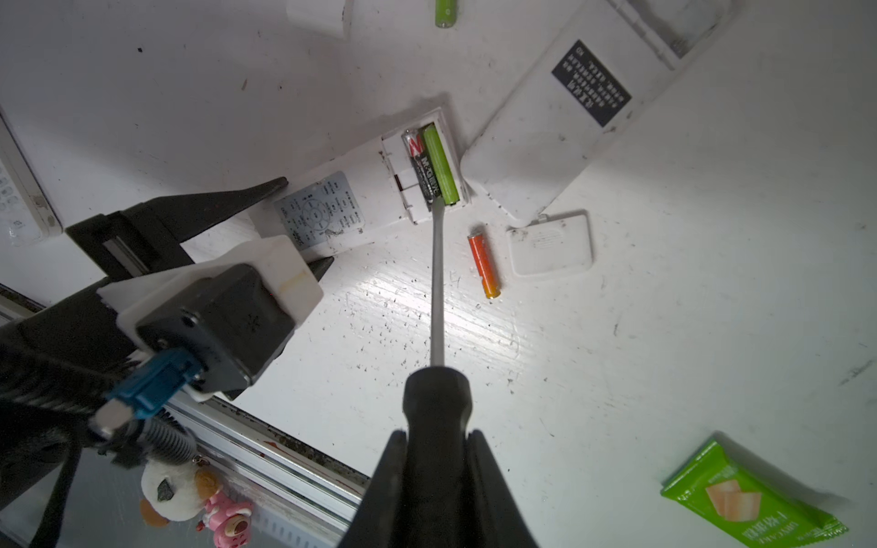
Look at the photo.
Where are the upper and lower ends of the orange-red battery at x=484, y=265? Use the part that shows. x=474, y=234 and x=495, y=297
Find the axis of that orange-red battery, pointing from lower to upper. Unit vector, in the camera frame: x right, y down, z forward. x=-0.34, y=-0.91, z=-0.21
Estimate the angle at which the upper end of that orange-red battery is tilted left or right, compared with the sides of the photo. Left by 18 deg
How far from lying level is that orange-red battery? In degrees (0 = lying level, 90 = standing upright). 1 deg
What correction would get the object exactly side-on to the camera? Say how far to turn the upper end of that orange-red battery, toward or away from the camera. Turn it away from the camera by 14 deg
